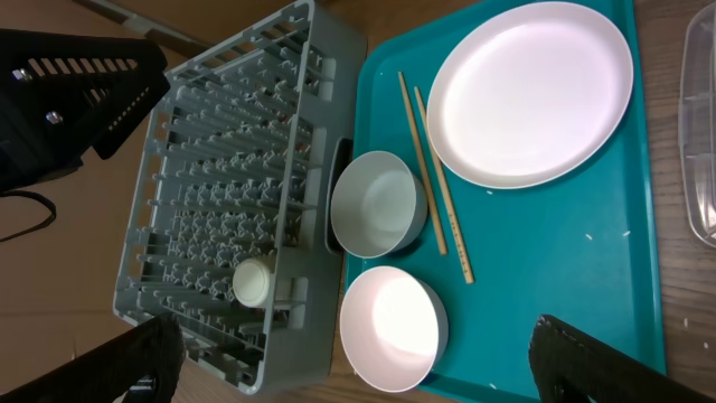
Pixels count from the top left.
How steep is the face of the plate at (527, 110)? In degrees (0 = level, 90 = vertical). 0 degrees.
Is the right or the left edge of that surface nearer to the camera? The right edge.
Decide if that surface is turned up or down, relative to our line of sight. Up.
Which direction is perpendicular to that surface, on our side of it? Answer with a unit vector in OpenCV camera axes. (-0.63, -0.17, -0.76)
